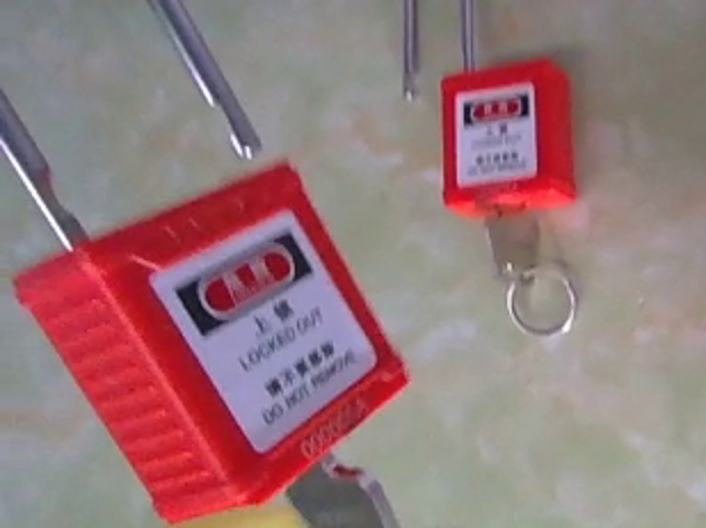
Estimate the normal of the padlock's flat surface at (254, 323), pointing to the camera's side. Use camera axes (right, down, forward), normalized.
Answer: x=0.62, y=-0.25, z=-0.75
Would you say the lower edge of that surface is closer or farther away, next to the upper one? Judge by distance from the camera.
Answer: closer
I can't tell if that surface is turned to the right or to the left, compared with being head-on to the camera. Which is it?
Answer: to the right
